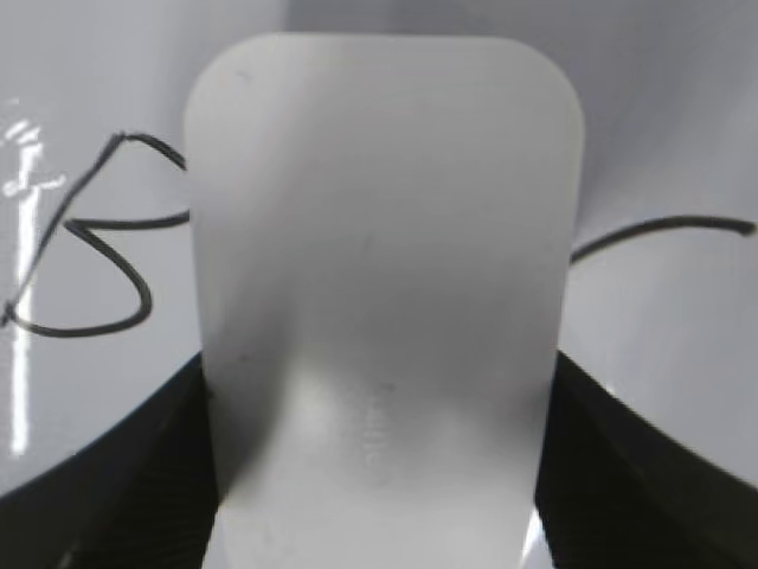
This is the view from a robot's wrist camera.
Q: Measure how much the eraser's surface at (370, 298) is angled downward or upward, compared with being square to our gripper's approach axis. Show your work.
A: Normal (right, down, forward): x=-0.01, y=0.35, z=-0.94
Fingers: x=-0.02, y=-0.45, z=0.89
Result: 6 degrees up
